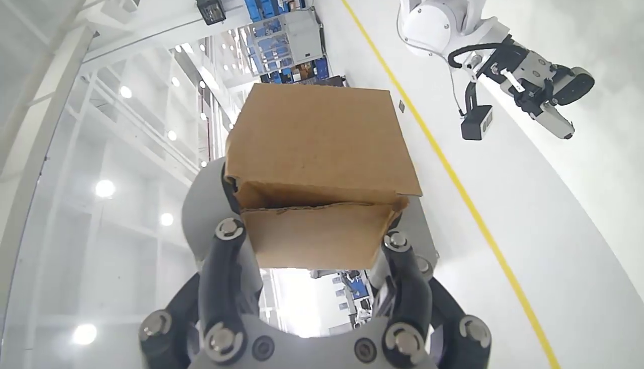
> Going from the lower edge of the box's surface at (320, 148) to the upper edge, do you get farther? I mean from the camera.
Yes.
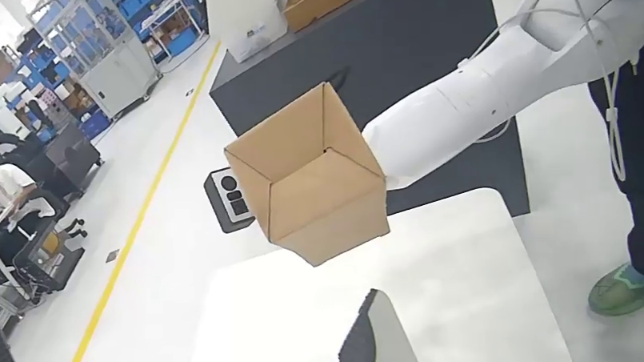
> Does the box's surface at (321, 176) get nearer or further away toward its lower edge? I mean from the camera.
Nearer.
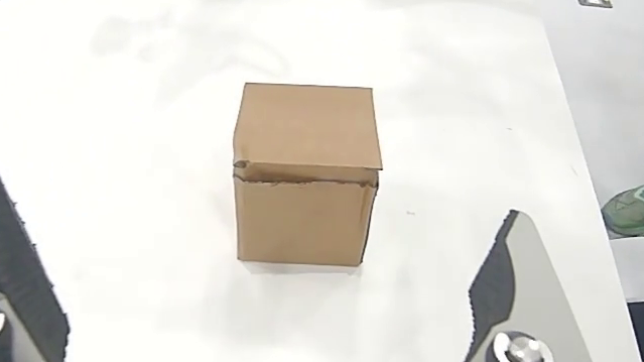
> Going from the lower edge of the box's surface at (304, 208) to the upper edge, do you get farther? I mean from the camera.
No.
